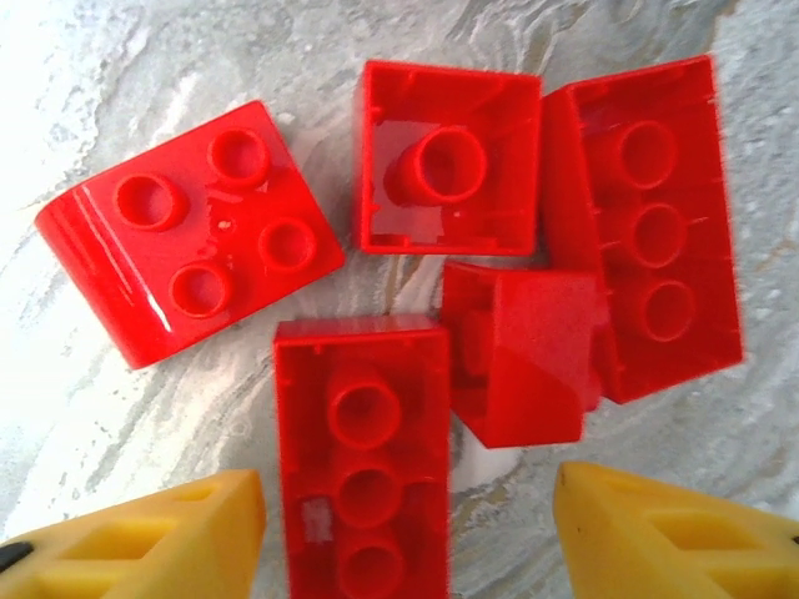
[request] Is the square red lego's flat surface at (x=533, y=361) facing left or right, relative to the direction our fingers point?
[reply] Right.
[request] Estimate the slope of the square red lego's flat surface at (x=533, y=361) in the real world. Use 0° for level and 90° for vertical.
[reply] 3°.
